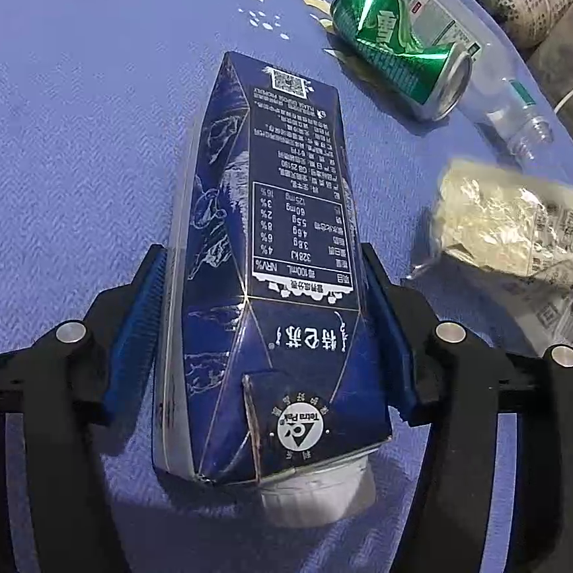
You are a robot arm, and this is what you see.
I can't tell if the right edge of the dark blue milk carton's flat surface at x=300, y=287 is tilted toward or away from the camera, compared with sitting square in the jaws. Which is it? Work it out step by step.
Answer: Normal (right, down, forward): [0.43, -0.31, -0.85]
Line between the fingertips: [1.00, -0.01, 0.07]
Result: away from the camera
